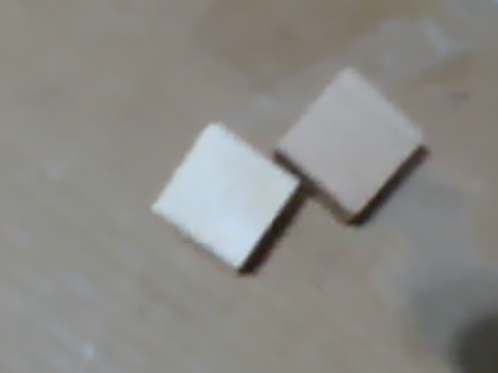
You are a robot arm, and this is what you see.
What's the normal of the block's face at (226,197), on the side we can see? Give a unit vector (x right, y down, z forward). [0.01, -0.13, -0.99]
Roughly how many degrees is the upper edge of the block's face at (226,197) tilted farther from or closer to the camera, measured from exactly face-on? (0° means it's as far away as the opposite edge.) farther by 7°
